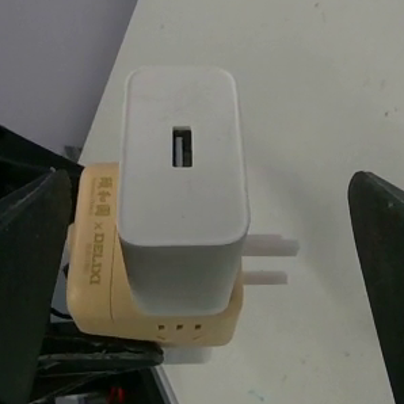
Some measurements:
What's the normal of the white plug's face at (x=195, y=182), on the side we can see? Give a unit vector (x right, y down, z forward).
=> [-0.06, -0.37, -0.93]
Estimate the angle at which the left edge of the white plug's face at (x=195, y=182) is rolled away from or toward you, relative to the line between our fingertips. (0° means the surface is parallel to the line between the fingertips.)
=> away from me by 2 degrees
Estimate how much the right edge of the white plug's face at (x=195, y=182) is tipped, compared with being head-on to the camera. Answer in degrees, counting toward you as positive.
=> 4
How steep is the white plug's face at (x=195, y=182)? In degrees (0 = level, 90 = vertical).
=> 53 degrees
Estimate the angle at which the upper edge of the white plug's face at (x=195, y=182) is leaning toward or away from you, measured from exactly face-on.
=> away from me by 24 degrees
